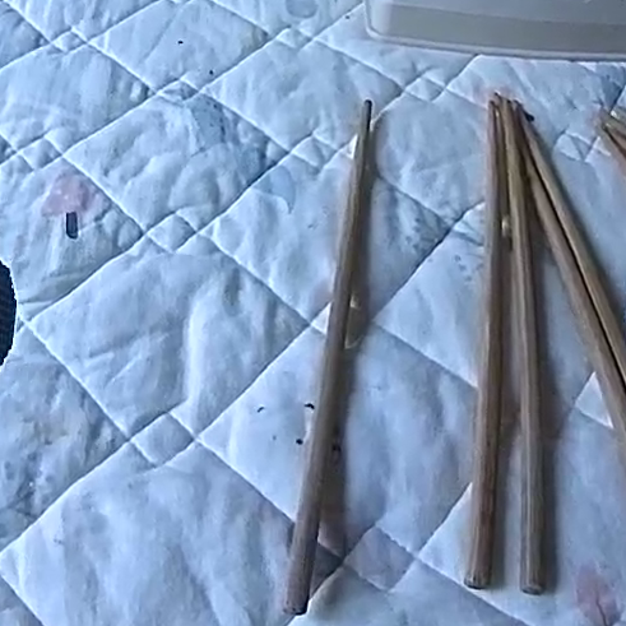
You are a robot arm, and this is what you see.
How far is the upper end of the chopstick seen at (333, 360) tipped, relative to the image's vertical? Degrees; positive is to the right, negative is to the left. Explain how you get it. Ends: upper (370, 101); lower (292, 615)
Result: 9
